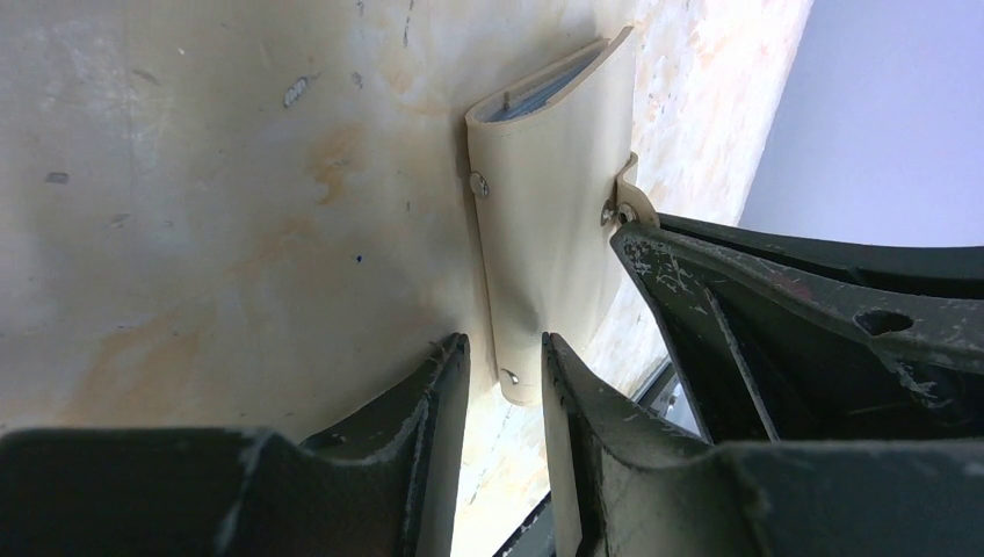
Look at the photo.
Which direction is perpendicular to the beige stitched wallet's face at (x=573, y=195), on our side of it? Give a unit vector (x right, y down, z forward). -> [0.78, 0.35, -0.52]
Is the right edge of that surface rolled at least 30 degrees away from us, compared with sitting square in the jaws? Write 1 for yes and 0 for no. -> 1
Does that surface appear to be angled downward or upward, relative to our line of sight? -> Down
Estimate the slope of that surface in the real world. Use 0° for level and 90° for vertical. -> 2 degrees
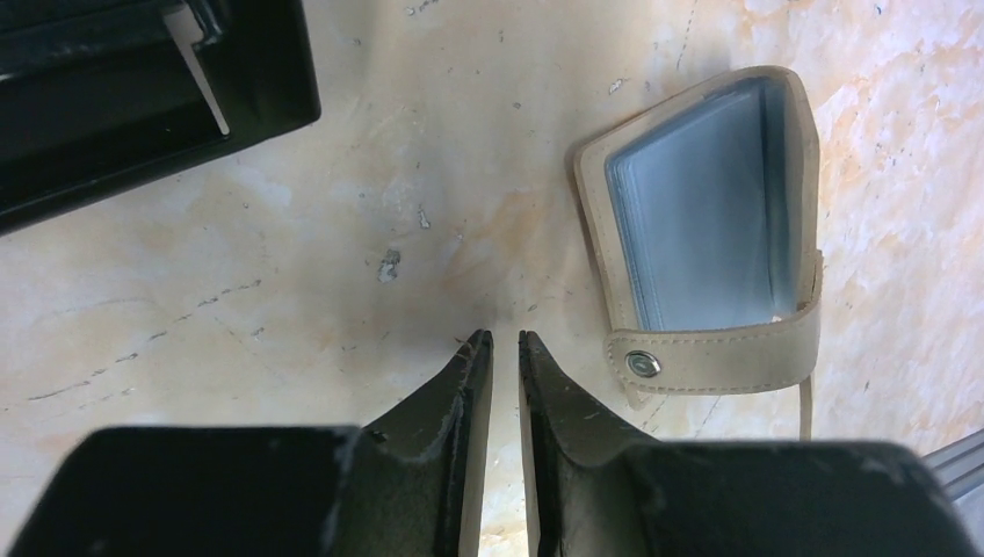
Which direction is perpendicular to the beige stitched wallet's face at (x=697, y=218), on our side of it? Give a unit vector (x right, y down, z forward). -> [0.30, 0.25, -0.92]
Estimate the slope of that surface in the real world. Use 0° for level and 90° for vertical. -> 12 degrees
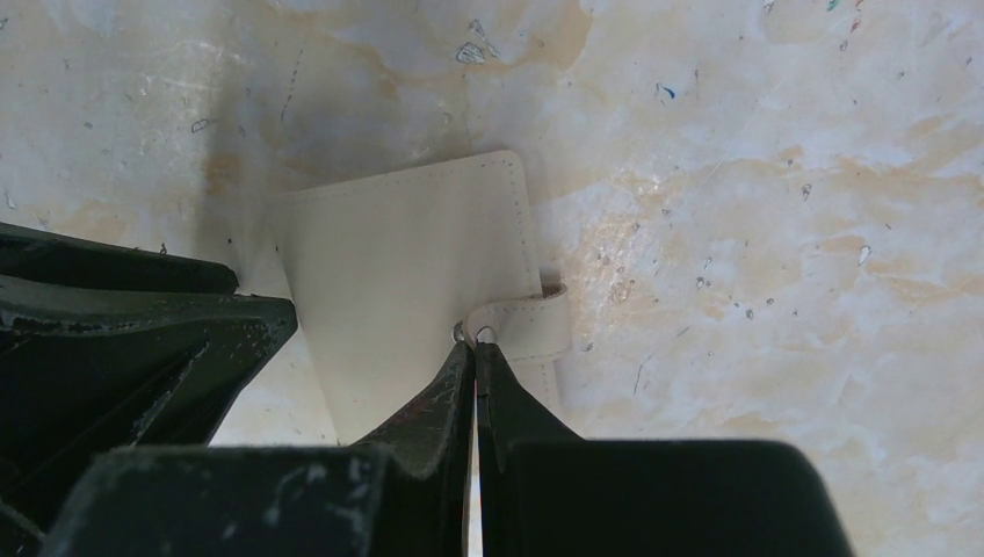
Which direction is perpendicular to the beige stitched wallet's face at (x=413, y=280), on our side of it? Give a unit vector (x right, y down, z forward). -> [0.02, 0.27, -0.96]
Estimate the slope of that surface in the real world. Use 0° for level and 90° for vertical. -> 4 degrees
